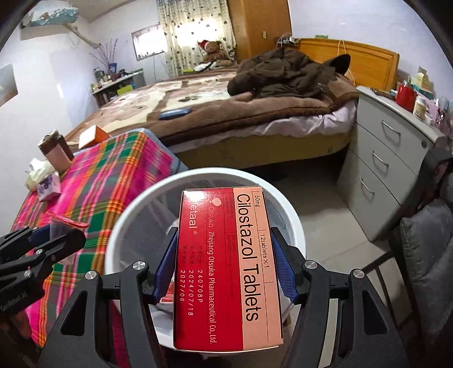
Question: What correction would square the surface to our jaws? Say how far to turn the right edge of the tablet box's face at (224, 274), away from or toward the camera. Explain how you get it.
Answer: Normal (right, down, forward): [-0.02, -0.66, -0.75]
Line between the fingertips: [1.00, 0.00, 0.03]
Result: turn it away from the camera by 3 degrees

